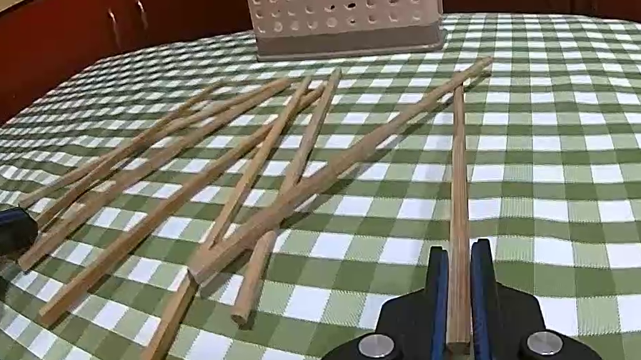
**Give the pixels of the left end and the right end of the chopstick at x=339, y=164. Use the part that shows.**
x=194, y=277 and x=491, y=57

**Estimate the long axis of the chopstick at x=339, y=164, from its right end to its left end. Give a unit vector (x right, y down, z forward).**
(-0.68, 0.50, -0.53)

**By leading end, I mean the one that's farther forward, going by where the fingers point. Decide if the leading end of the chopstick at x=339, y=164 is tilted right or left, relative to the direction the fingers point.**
Right

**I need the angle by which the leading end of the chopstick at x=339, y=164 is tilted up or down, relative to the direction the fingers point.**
17° up

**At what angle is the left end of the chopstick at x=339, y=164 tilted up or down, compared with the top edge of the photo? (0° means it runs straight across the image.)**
36° down

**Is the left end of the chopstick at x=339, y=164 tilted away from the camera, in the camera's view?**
No

